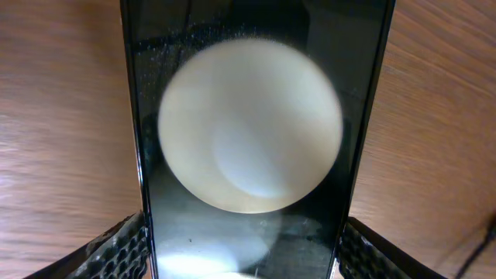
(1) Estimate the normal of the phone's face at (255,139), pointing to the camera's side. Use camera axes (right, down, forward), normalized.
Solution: [0.02, 0.33, -0.94]
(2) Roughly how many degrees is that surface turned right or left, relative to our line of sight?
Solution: 3 deg right
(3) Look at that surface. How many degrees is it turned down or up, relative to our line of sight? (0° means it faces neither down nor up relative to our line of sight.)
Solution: 20 deg down
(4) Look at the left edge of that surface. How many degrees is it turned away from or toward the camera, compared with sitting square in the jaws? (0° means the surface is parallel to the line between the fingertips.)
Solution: 1 deg toward
